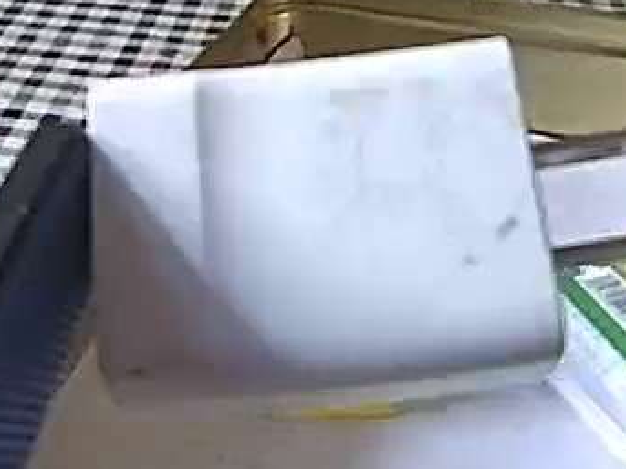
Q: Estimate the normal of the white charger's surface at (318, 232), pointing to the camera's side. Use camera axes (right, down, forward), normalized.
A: (-0.05, -0.22, -0.97)
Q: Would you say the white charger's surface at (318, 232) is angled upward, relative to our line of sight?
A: Yep
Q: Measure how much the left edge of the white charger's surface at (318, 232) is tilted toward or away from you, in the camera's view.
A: Away by 3 degrees
